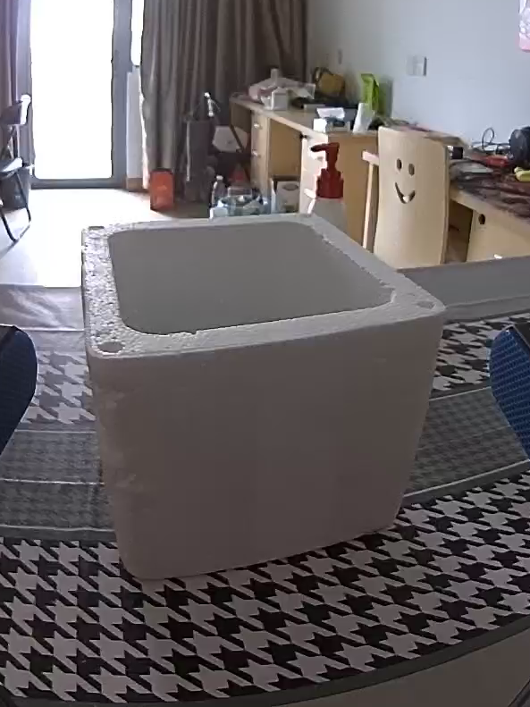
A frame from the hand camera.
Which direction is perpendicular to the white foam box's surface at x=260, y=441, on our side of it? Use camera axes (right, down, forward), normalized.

(0.29, 0.50, -0.81)

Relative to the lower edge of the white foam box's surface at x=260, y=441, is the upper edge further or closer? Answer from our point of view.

Closer

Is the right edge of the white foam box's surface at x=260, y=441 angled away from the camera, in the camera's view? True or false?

True

